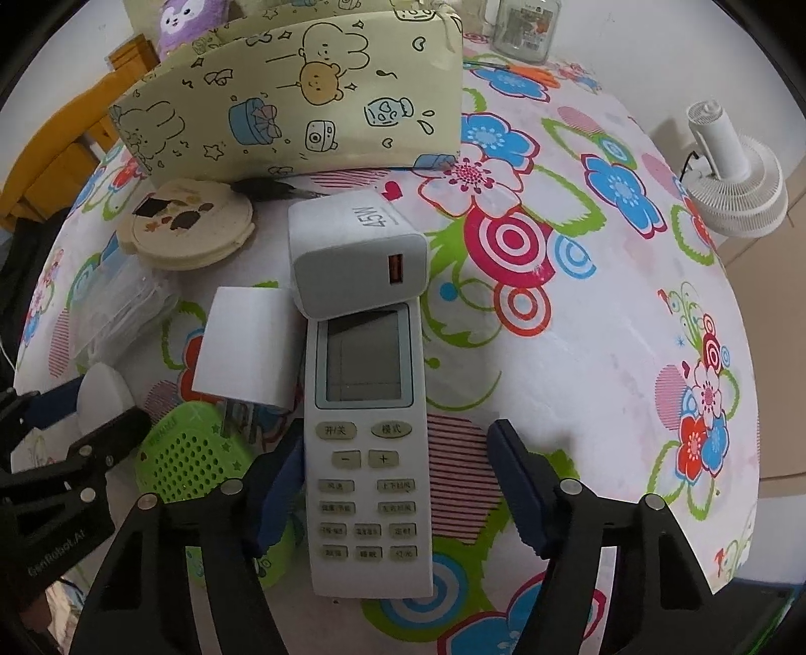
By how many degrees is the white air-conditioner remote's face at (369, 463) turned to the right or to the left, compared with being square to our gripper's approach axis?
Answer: Left by 1 degree
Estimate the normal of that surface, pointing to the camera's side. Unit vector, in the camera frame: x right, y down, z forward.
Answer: x=0.00, y=-0.37, z=-0.93
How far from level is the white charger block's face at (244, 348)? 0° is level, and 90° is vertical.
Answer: 1 degree
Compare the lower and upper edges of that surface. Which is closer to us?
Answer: Lower
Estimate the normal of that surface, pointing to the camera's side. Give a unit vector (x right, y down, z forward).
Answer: x=0.01, y=-0.35, z=-0.94
